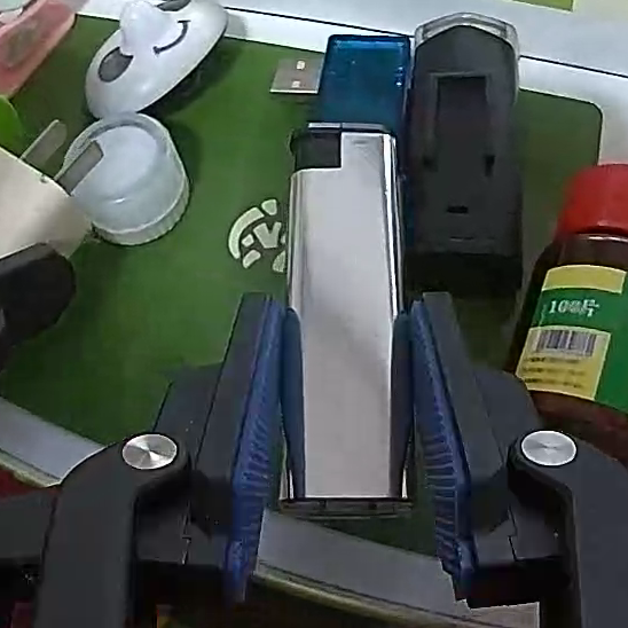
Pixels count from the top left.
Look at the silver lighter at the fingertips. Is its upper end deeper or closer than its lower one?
Deeper
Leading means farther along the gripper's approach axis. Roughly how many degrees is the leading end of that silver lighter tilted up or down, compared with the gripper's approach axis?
41° up
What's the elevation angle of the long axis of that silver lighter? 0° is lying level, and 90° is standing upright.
4°
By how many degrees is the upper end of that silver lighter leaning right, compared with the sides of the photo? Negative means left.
-1
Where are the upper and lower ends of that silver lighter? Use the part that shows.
(342,122) and (347,515)
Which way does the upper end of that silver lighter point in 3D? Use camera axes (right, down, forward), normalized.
[0.01, -0.94, 0.35]
